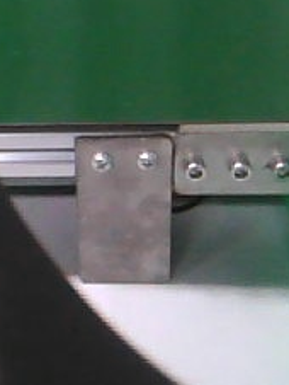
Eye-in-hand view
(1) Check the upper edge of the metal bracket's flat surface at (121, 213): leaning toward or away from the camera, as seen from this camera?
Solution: Toward
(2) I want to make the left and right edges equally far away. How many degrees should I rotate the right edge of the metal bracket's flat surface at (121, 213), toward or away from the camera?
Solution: Turn it 5° toward the camera
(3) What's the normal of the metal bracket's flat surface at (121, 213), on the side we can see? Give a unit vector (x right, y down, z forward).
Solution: x=0.09, y=0.67, z=-0.73
